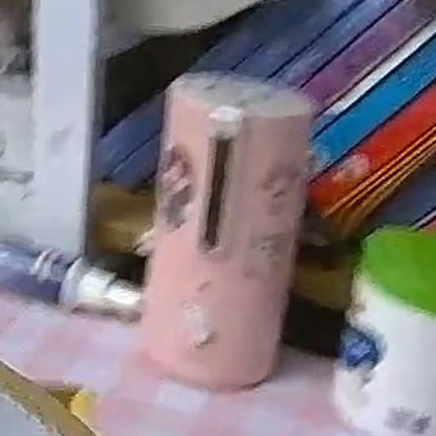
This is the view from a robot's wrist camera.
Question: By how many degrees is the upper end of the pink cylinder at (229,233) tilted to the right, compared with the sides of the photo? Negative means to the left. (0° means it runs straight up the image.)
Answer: 7

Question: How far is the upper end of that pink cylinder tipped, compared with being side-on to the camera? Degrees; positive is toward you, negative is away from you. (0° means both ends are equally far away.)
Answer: 20

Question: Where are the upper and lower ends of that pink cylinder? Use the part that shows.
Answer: (246,76) and (205,389)

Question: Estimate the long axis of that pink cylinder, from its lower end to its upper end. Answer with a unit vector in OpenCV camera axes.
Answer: (0.13, -0.94, -0.32)

